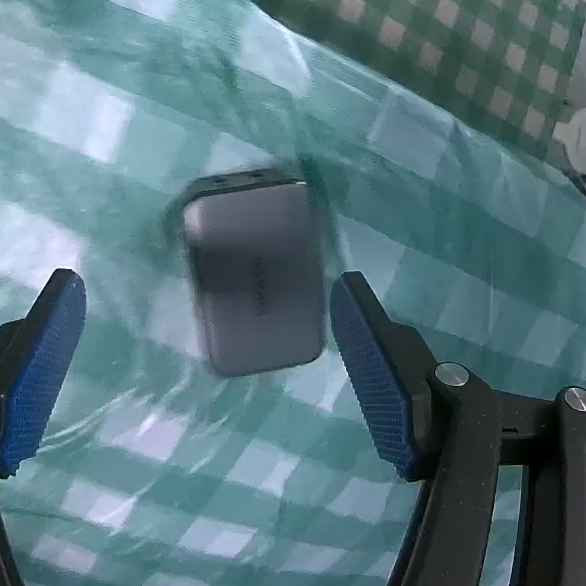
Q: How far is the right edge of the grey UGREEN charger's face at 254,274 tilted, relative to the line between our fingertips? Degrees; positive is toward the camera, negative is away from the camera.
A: -4
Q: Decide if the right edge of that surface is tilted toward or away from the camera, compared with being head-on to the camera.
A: Away.
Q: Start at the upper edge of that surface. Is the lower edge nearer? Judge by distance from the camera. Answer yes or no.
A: No.
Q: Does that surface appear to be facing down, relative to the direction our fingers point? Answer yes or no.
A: No.
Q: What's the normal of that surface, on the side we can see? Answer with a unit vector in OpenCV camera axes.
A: [0.24, 0.34, -0.91]
